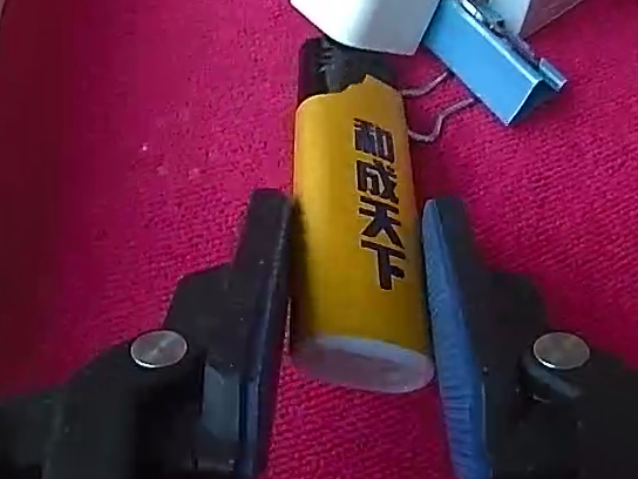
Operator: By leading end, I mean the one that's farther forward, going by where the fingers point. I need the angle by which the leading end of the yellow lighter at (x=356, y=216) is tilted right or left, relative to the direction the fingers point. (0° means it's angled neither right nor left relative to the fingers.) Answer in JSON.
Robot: {"direction": "left", "degrees": 3}
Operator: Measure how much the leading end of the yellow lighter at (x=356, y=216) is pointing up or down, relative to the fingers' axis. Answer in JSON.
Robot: {"direction": "up", "degrees": 24}
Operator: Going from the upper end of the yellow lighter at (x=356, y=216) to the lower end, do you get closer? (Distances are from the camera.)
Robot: Yes.
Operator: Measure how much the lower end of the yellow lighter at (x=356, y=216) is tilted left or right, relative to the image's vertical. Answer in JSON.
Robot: {"direction": "right", "degrees": 5}
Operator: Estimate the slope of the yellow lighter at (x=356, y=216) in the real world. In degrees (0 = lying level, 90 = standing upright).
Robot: 11°.
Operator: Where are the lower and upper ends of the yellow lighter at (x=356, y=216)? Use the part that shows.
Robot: (x=370, y=395) and (x=342, y=36)
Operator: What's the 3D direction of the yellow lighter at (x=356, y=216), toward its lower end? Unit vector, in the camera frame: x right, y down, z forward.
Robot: x=0.03, y=0.82, z=-0.57
